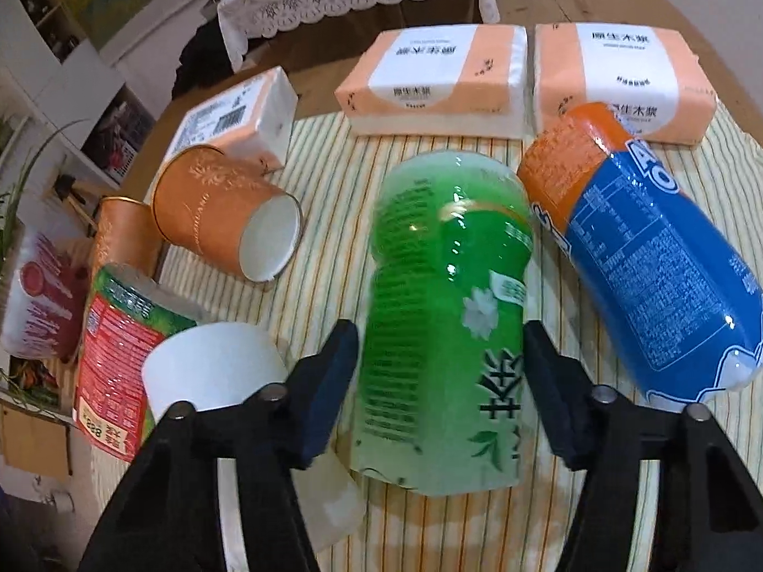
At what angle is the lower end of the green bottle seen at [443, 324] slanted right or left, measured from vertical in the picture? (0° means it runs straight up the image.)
Left by 4 deg.
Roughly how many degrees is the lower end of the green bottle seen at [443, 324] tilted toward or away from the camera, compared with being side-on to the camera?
Toward the camera by 11 deg.
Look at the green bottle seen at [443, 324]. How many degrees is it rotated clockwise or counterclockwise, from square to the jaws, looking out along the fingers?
Clockwise by 5 deg.
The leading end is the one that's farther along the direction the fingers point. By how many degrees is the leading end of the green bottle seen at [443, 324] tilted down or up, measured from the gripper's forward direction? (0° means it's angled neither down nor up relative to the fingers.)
Up by 52 deg.
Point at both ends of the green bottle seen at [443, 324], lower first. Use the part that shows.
[432, 494] and [453, 151]
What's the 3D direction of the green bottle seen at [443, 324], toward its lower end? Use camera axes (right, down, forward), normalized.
x=-0.12, y=0.96, z=-0.24
